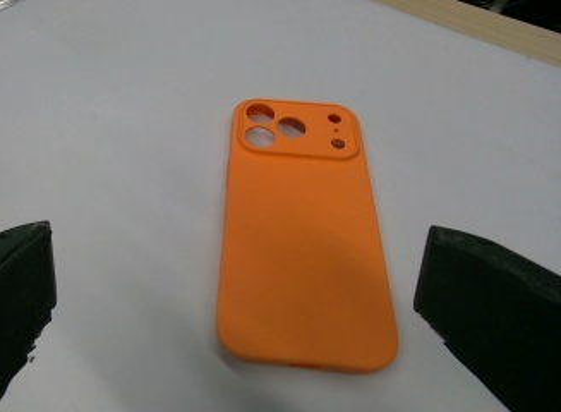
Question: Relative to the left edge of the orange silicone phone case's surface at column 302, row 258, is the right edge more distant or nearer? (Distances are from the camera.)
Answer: More distant.

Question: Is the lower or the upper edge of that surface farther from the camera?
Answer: Upper.

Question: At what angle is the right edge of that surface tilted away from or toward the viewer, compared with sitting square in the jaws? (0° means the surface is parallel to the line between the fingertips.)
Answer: 1° toward.

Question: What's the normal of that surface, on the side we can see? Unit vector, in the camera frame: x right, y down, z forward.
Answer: (0.17, -0.54, -0.82)

